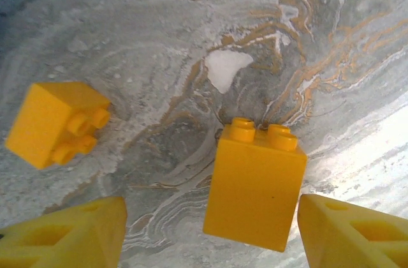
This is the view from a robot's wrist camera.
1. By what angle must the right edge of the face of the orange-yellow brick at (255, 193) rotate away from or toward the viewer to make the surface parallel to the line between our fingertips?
Turn it away from the viewer by 6 deg
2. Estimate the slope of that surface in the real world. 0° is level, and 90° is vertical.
2 deg
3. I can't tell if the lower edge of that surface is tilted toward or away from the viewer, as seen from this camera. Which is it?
Away
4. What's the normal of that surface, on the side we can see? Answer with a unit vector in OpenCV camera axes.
[-0.14, 0.18, -0.97]
